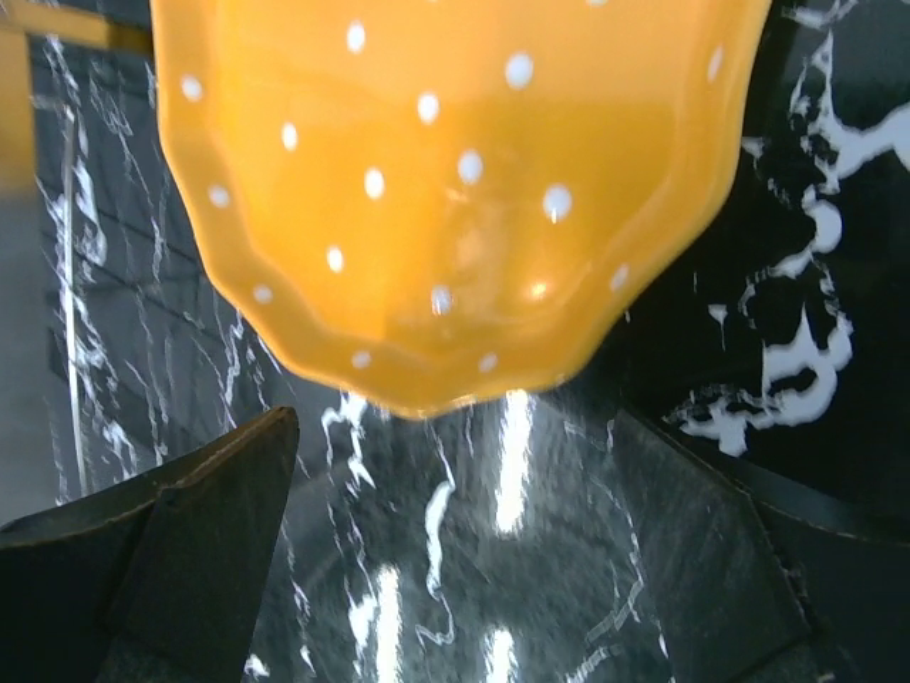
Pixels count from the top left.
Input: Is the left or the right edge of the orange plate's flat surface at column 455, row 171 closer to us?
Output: The right edge
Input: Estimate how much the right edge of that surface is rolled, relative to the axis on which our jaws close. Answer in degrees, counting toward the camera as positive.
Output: 31
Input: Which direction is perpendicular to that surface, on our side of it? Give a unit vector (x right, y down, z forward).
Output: x=-0.52, y=0.19, z=-0.83
